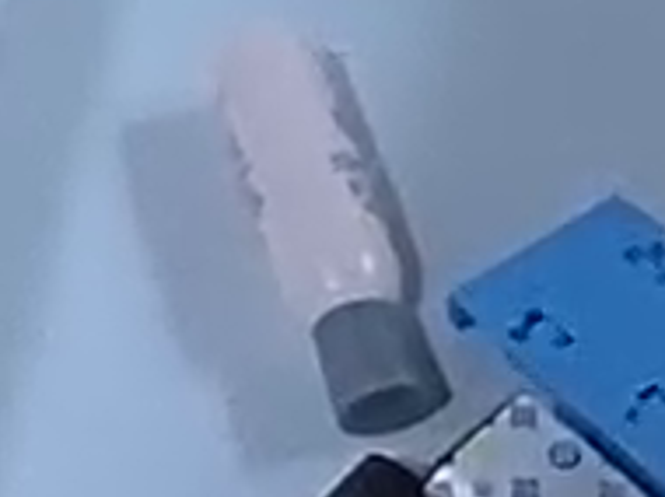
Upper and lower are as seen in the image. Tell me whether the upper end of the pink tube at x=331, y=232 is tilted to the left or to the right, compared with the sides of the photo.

To the left

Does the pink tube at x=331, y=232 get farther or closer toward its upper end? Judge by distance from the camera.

Farther

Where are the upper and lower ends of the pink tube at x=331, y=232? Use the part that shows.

x=253, y=30 and x=409, y=433

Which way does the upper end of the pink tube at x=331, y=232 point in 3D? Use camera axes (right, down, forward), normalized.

x=-0.32, y=-0.83, z=0.47

